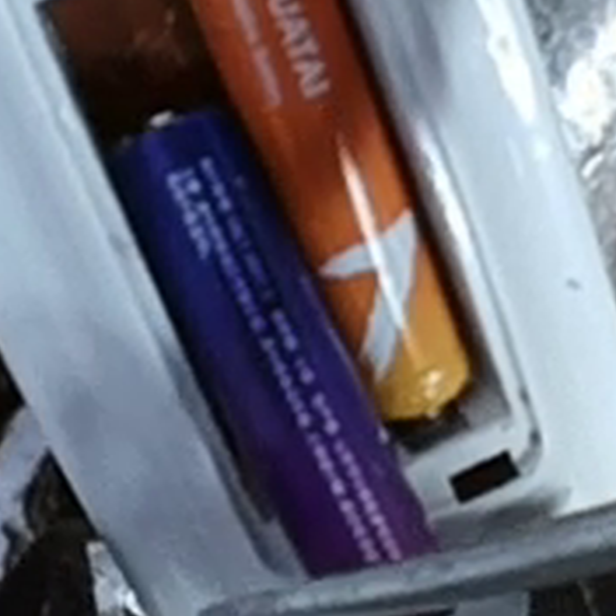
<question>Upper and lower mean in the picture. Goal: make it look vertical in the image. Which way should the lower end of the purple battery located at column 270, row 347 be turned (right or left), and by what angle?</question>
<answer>turn it 24° left</answer>
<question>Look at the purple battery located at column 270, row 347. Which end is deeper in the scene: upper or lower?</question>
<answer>the lower end</answer>
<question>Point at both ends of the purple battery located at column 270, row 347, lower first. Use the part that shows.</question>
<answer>column 376, row 576 and column 170, row 115</answer>
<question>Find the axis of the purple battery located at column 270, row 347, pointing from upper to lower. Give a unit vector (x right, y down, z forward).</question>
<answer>x=0.39, y=0.90, z=0.16</answer>
